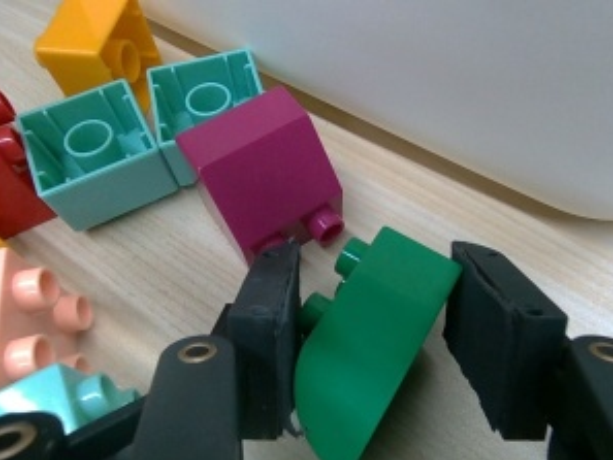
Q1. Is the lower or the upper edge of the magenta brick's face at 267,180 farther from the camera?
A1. Lower.

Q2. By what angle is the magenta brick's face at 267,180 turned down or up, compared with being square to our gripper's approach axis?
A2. 1 deg down.

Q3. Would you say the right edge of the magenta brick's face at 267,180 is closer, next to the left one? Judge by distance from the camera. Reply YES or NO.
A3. NO

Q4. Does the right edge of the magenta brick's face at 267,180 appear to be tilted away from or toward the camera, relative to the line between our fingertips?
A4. Away.

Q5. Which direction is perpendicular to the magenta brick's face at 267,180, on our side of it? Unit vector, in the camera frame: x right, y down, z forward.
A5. [0.35, 0.27, -0.90]

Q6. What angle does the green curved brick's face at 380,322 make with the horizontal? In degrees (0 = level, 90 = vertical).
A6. 3 deg.

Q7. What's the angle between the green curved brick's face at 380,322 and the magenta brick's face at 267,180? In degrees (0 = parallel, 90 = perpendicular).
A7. 53 deg.

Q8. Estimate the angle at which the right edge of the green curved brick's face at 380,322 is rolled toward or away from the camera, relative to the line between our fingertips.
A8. 2 deg away.

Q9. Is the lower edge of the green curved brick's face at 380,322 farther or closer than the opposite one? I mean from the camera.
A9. Closer.

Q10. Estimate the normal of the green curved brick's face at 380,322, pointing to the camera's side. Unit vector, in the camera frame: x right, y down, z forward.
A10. [-0.01, -0.54, -0.84]

